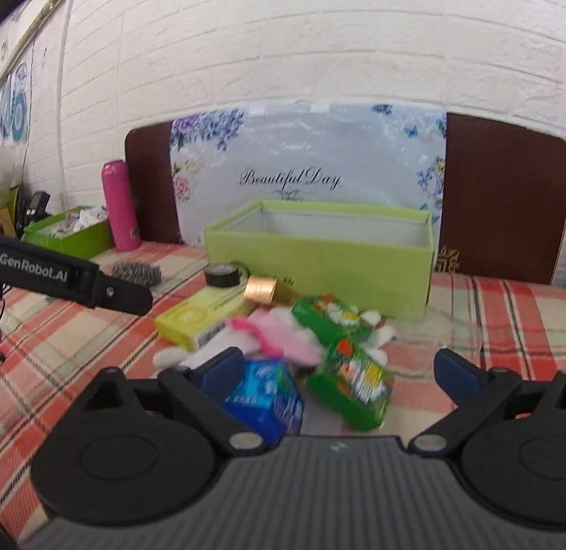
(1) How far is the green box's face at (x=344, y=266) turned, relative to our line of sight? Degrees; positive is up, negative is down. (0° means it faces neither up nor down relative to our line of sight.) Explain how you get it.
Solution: Normal (right, down, forward): x=-0.40, y=0.46, z=-0.79
Result: -27
